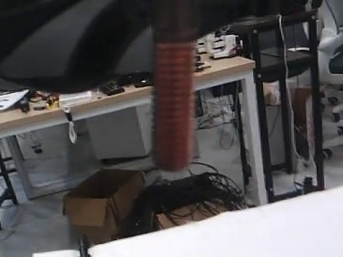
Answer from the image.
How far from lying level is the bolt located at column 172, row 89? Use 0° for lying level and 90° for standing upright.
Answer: 79 degrees.
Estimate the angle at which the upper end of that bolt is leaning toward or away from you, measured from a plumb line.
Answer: 4 degrees away.
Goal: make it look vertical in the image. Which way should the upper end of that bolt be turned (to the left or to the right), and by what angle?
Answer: 0 degrees.
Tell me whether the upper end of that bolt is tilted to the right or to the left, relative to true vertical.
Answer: Right.
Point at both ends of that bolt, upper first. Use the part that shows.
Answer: column 173, row 0 and column 172, row 171
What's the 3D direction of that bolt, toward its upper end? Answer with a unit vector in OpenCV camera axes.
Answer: [-0.01, -0.98, -0.20]
